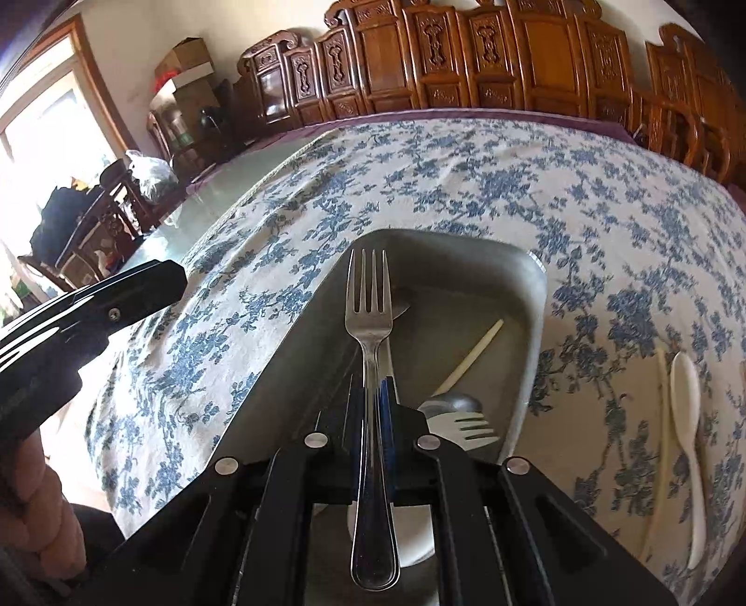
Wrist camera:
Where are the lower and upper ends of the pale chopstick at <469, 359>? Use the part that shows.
<435, 398> and <502, 319>
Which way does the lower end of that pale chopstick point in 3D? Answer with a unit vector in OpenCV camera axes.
x=-0.71, y=0.65, z=-0.27
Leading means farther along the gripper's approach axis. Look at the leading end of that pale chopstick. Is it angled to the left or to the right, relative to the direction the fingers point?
to the right
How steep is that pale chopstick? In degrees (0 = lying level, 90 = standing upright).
2°
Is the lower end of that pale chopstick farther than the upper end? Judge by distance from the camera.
no
